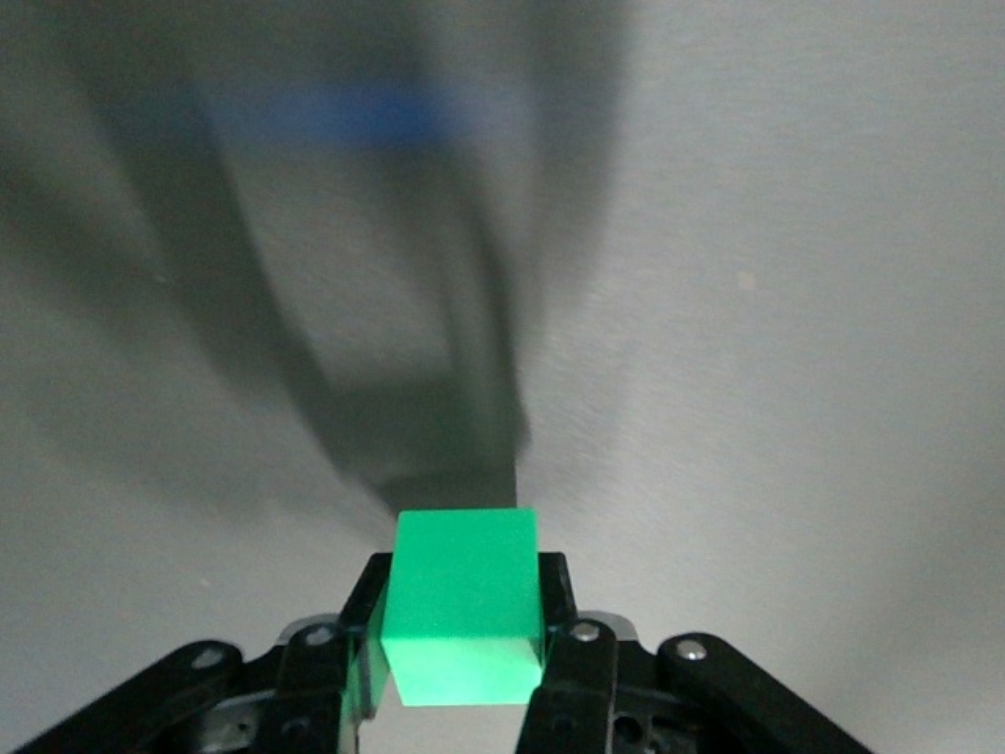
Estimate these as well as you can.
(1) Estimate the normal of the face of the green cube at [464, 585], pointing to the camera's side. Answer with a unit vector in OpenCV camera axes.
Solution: [0.03, -0.74, -0.67]
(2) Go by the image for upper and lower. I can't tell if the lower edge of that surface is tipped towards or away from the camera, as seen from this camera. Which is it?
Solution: towards the camera
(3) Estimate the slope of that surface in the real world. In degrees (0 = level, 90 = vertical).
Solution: 87°
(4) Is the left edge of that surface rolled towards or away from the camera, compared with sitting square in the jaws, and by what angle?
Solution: towards the camera by 3°
